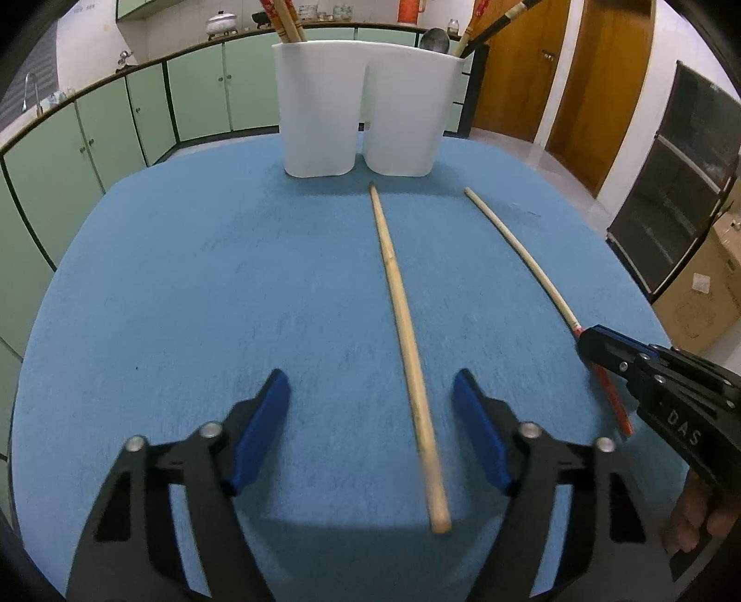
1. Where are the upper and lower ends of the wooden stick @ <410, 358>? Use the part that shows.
<371, 182> and <441, 533>
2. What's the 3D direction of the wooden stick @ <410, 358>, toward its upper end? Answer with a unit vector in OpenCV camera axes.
(-0.11, -0.79, 0.60)
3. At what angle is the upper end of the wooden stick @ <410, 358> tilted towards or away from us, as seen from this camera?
37° away
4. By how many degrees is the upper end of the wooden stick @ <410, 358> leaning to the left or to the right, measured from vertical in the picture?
11° left
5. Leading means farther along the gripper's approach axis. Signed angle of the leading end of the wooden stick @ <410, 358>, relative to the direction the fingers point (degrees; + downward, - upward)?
-38
